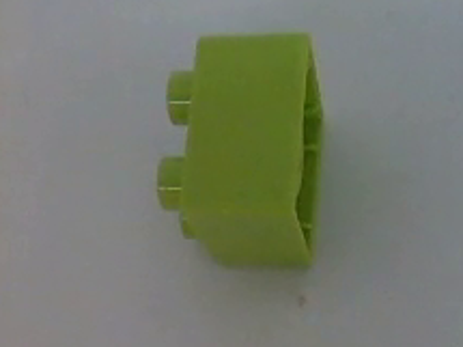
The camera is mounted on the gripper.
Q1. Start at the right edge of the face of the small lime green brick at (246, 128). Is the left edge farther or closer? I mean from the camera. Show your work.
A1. Normal (right, down, forward): (-0.19, -0.37, -0.91)
Result: Farther

